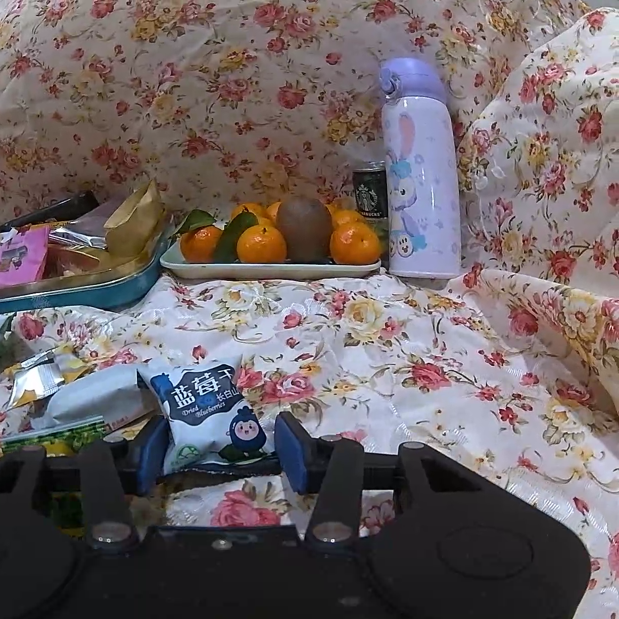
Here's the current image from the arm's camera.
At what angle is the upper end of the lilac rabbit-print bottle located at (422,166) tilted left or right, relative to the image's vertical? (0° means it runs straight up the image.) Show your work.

Ends: upper (405,57); lower (426,278)
Result: Left by 5°

